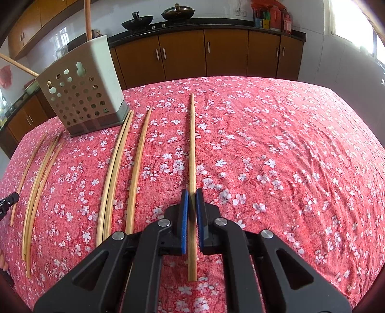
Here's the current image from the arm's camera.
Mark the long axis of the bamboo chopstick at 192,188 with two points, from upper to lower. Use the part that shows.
192,93 and 192,281

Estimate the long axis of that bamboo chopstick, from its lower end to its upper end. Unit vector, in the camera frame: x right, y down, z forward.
(0.00, -0.77, 0.64)

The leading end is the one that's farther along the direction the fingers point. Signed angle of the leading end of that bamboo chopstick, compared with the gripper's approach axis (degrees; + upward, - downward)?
35

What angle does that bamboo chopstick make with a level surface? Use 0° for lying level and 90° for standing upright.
0 degrees

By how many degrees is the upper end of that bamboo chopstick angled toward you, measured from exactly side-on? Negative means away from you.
-44

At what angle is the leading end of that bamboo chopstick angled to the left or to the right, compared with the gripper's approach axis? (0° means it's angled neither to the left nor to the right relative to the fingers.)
0 degrees

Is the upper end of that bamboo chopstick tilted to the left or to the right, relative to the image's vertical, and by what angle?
0 degrees

